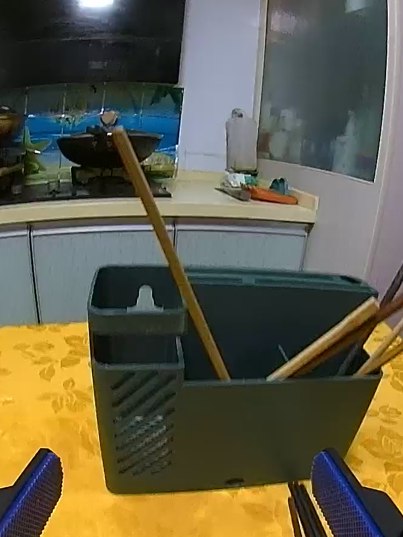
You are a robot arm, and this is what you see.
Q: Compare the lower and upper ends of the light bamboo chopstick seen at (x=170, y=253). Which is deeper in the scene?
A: the lower end
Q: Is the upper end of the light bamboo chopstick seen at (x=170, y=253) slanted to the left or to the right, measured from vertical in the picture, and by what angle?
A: to the left by 23°
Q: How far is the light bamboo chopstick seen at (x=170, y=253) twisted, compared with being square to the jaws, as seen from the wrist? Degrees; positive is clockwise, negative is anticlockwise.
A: -23
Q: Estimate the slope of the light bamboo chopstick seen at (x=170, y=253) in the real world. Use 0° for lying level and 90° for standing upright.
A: 65°
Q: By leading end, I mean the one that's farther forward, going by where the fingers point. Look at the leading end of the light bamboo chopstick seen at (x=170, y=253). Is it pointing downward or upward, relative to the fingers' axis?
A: downward
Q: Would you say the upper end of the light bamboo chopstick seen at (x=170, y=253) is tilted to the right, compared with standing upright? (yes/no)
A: no
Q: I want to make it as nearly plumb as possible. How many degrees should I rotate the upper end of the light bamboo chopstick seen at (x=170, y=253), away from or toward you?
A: turn it away from me by 7°
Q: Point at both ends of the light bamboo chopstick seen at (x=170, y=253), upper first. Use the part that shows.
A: (x=115, y=127) and (x=224, y=381)
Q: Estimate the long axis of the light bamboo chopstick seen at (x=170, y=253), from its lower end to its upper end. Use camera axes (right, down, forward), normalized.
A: [-0.32, -0.84, -0.44]
